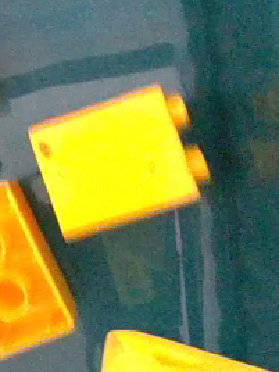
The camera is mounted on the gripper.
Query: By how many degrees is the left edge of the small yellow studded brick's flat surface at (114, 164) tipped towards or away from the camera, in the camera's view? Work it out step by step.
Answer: Normal (right, down, forward): (0.07, 0.05, -1.00)
Result: 2° towards.
